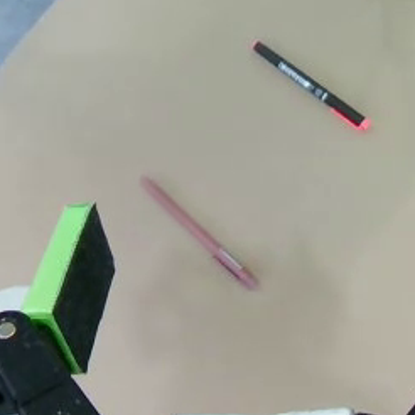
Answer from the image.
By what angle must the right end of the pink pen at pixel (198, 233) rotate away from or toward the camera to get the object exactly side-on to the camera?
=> Turn it away from the camera by 10 degrees
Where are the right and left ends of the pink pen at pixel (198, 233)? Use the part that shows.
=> (256, 288) and (142, 178)
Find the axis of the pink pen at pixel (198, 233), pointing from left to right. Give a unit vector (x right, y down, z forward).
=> x=0.71, y=0.68, z=-0.19
